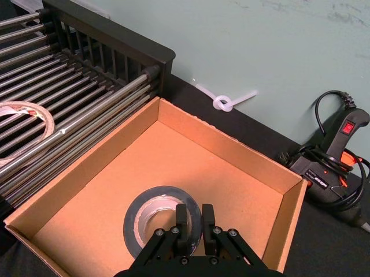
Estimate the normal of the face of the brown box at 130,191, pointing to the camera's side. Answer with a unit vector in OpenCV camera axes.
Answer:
(0.14, -0.64, -0.75)
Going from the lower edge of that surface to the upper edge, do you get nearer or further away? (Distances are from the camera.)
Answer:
Further away
